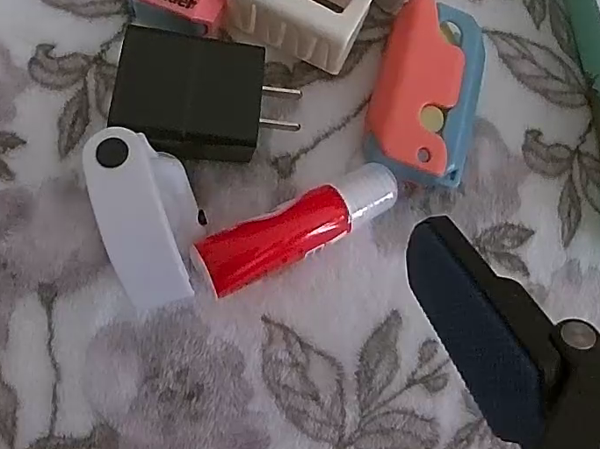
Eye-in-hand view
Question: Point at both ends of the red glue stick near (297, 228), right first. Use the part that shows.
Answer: (394, 176) and (197, 276)

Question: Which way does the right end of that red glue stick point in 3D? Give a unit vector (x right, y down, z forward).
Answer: x=0.85, y=-0.43, z=0.31

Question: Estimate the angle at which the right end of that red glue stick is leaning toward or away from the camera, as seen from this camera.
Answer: 18 degrees away

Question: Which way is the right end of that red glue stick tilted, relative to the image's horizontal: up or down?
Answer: Up

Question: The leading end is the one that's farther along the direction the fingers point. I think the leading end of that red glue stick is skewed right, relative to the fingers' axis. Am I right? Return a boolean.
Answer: True

